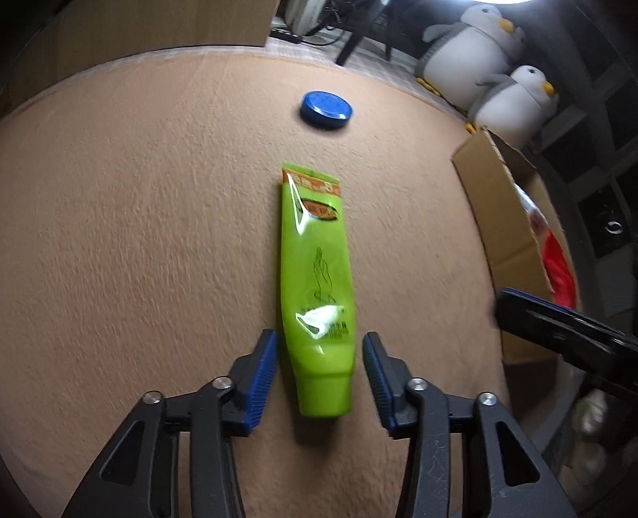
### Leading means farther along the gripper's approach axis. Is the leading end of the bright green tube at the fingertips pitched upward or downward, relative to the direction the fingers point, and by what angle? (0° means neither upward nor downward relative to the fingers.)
Upward by 51 degrees.

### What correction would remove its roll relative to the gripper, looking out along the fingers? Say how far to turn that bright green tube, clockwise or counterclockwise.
Turn it clockwise by 5 degrees.

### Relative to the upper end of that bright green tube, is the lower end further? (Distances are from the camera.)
No.

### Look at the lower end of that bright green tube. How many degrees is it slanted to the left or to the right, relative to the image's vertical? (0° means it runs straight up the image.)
To the right by 4 degrees.

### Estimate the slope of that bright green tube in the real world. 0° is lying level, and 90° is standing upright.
5 degrees.

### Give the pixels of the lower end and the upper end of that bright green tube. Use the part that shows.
x=327, y=418 and x=308, y=161

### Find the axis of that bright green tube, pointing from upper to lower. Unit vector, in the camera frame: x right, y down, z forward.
(0.07, 0.90, -0.44)

